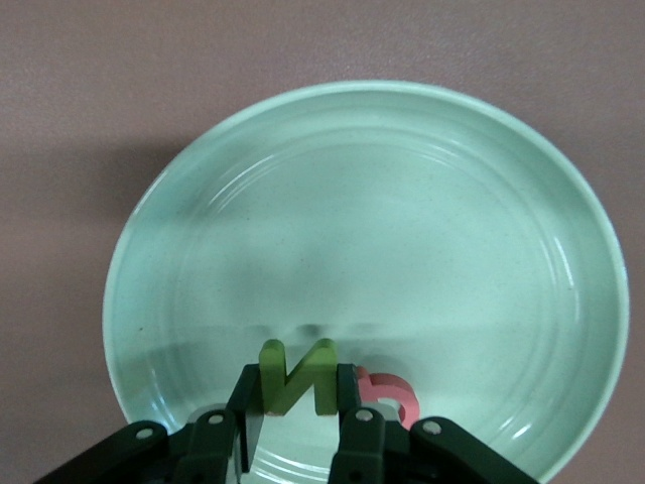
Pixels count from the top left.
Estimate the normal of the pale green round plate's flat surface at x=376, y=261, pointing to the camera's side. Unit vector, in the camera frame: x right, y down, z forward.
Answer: x=-0.02, y=0.27, z=-0.96
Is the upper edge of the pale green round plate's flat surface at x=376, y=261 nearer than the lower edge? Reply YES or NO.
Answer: YES
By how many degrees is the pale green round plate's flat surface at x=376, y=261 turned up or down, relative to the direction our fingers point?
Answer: 9 degrees down
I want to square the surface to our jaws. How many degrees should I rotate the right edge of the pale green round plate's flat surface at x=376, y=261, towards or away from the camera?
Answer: turn it 1 degree away from the camera
